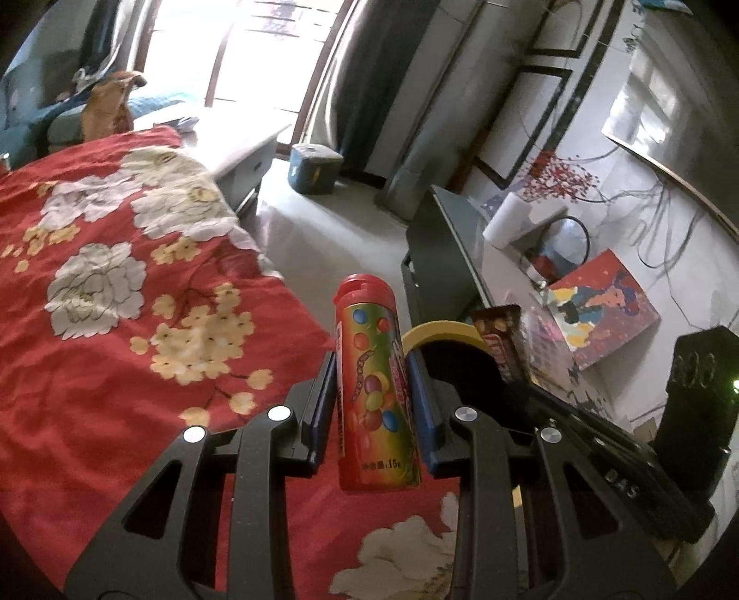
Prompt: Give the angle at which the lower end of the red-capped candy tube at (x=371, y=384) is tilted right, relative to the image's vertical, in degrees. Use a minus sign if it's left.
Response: 6

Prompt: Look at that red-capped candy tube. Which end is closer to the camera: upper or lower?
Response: The lower end.

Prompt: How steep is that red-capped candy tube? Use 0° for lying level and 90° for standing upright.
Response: 10 degrees.

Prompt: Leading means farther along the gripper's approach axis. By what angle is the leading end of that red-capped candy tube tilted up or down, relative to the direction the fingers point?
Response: Up by 39 degrees.

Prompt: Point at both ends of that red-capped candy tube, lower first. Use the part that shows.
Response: (x=382, y=492) and (x=360, y=274)

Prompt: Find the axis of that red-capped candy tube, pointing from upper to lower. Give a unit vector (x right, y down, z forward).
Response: [0.09, 0.82, -0.56]

